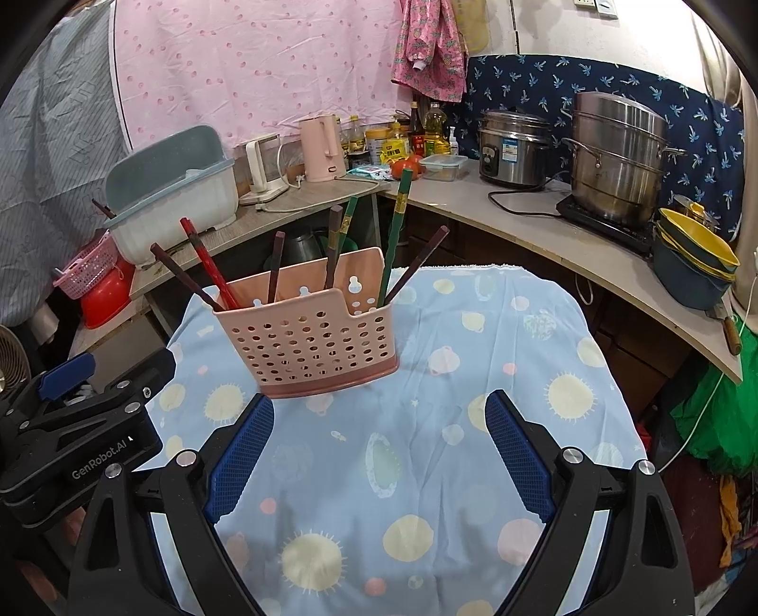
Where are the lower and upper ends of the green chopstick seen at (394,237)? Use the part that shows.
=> (379,307) and (408,168)
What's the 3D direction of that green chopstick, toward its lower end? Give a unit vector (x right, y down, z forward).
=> x=-0.15, y=0.75, z=0.65
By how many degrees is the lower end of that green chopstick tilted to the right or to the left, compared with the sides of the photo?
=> 12 deg left
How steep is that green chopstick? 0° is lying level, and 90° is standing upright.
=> 74 deg
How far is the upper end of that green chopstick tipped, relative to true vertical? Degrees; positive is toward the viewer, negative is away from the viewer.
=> 1
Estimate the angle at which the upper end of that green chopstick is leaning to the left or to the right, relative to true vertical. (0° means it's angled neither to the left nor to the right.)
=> 16 deg right
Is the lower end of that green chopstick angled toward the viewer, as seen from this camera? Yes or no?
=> No
